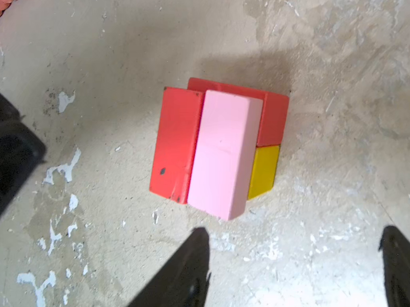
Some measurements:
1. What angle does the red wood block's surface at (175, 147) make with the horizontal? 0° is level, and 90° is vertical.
1°
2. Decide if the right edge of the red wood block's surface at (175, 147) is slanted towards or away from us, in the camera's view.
towards
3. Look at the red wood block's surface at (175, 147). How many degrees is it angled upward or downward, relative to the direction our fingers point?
up by 33°
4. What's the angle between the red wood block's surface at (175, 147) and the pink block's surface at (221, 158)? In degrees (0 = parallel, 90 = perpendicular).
0°
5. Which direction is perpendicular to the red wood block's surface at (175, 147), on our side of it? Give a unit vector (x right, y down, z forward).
[-0.67, 0.07, -0.74]
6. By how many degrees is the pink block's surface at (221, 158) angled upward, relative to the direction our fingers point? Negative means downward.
33
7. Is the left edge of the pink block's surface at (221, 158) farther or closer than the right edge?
farther
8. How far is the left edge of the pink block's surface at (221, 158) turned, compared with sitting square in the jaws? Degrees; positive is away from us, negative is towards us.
24
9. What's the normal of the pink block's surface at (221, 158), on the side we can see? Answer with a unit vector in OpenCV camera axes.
[-0.67, 0.08, -0.74]
